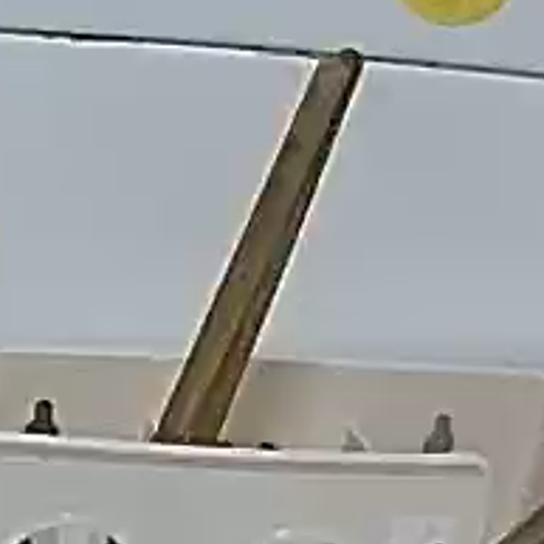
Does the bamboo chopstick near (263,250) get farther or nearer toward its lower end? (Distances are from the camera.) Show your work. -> Ends: lower (178,450); upper (345,49)
Axis, upper to lower (right, down, forward): [-0.38, 0.88, 0.29]
Result: Farther.
